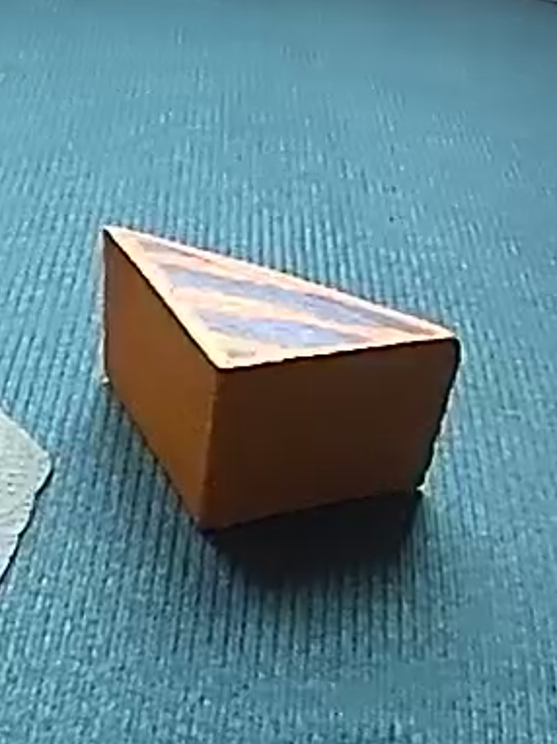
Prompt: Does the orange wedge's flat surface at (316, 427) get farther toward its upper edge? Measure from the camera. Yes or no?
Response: no

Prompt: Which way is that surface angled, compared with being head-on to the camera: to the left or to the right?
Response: right

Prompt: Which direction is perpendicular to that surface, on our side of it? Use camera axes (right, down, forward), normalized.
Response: (0.44, 0.56, -0.70)

